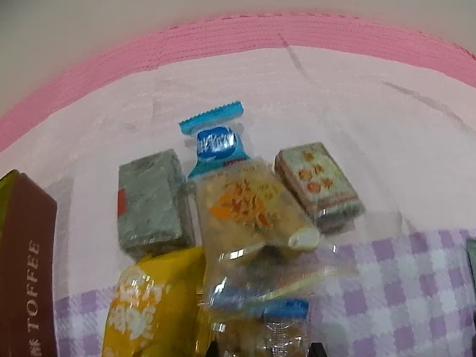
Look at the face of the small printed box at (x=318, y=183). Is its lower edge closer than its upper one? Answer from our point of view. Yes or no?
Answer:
Yes.
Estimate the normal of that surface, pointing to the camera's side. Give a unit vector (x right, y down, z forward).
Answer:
x=-0.01, y=-0.62, z=-0.79
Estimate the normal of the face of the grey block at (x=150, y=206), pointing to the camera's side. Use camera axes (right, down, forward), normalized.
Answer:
x=-0.07, y=-0.60, z=-0.80
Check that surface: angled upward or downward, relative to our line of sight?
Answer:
Upward.
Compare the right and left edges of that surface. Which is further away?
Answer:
The left edge.
